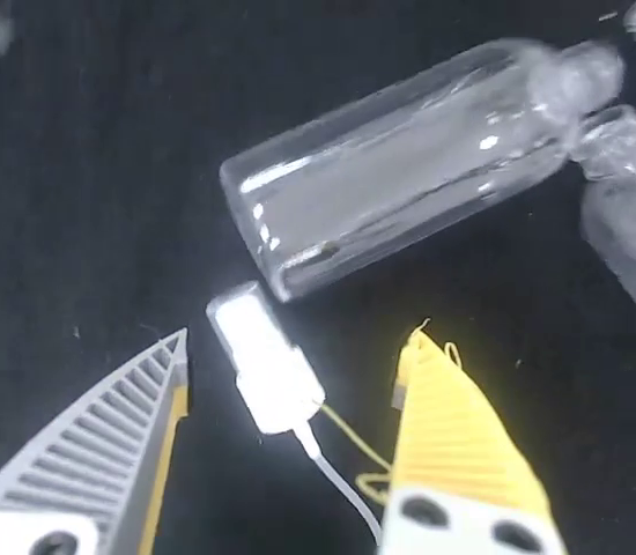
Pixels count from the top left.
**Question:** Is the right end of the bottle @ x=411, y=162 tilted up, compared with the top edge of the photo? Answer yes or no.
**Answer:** yes

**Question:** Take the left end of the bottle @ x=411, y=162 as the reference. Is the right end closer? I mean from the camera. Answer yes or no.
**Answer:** no

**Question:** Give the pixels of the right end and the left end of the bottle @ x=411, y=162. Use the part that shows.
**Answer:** x=620, y=60 and x=246, y=243

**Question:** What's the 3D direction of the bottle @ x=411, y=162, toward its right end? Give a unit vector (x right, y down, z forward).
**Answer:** x=0.87, y=-0.45, z=0.20

